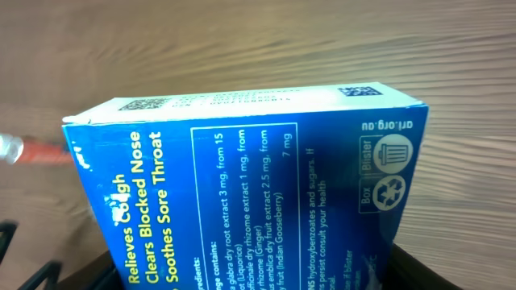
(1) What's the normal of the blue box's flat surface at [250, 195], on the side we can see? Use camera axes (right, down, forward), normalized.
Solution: (0.00, 0.30, -0.96)
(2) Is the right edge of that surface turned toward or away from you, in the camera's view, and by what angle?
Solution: Toward by 2 degrees.
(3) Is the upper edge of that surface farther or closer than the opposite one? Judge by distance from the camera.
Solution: Closer.
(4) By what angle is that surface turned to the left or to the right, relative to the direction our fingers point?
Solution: 0 degrees.
